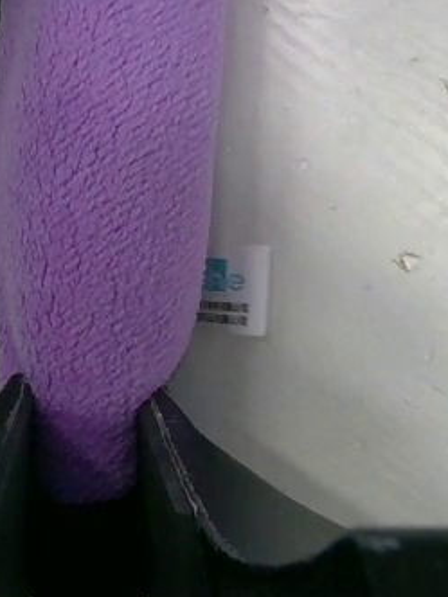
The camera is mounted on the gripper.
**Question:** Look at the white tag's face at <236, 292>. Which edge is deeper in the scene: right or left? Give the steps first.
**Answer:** Normal (right, down, forward): [-0.22, 0.07, -0.97]
Result: Left.

